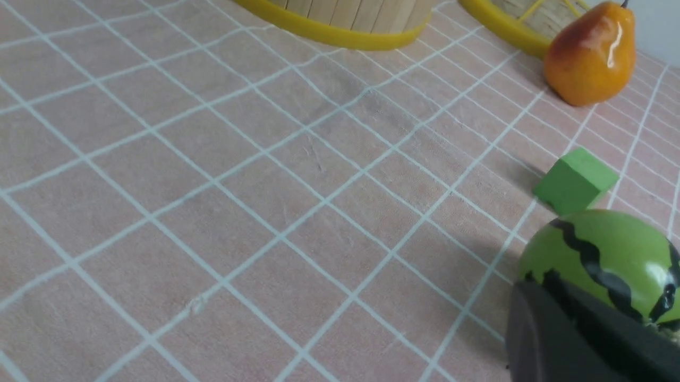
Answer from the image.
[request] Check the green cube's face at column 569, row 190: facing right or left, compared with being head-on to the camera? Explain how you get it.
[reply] Normal (right, down, forward): (-0.72, 0.29, -0.63)
Result: left
